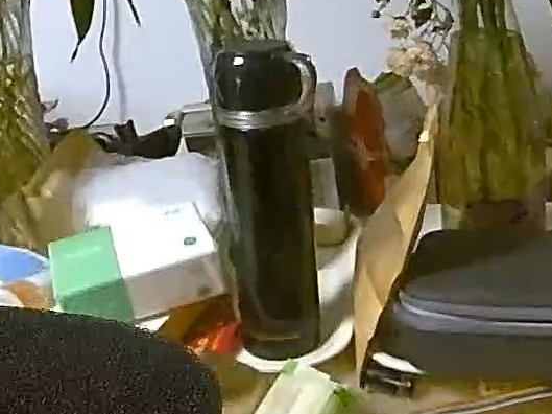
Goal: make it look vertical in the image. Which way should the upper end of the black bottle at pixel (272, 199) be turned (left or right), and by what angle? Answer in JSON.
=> {"turn": "right", "degrees": 3}
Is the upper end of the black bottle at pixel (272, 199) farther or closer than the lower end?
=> closer
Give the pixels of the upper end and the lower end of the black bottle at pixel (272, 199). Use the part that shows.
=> (262, 40) and (276, 359)
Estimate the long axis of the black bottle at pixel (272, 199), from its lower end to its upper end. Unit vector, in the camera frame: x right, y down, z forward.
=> [-0.03, -0.92, -0.40]
